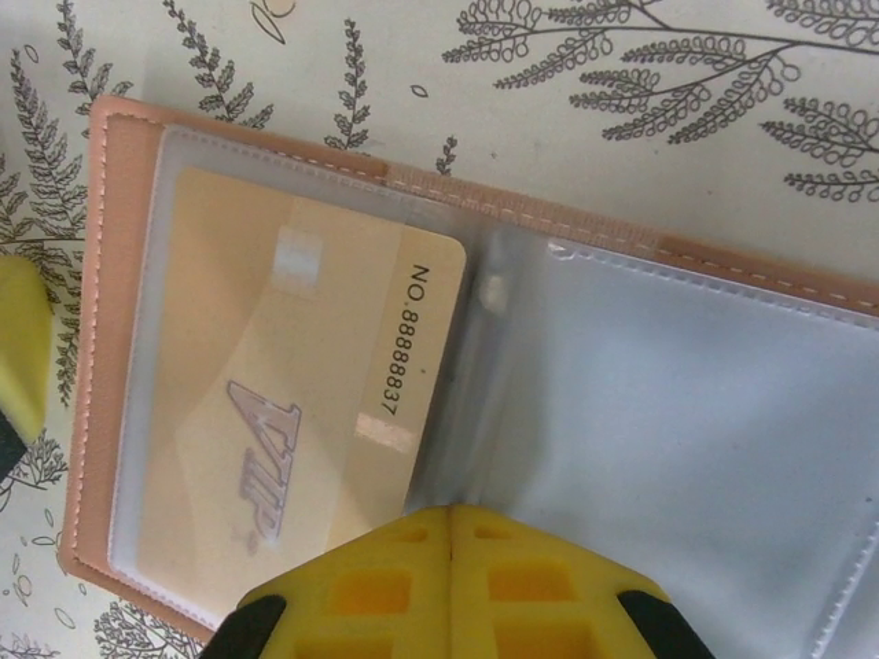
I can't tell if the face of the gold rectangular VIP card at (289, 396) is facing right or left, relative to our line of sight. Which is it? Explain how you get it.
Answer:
Normal (right, down, forward): [-0.38, 0.15, -0.91]
Result: left
